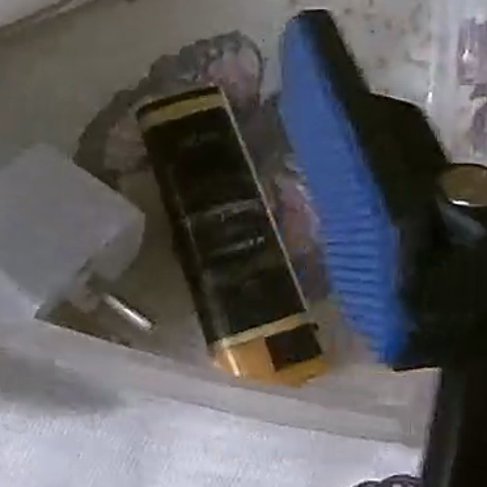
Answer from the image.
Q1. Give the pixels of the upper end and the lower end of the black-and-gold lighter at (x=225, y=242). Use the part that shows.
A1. (x=173, y=92) and (x=278, y=390)

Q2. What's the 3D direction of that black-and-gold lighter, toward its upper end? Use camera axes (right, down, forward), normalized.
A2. x=-0.33, y=-0.91, z=0.26

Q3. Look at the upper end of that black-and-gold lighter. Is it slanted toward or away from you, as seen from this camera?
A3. Away from me

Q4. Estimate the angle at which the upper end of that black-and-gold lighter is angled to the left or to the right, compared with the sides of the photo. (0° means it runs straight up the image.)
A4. 20° to the left

